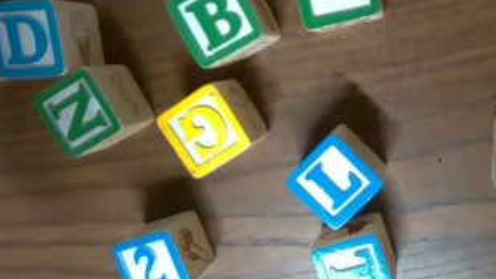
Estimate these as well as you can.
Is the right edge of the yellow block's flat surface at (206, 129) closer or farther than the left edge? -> closer
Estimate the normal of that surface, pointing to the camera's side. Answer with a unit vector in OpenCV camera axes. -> (-0.30, 0.17, -0.94)
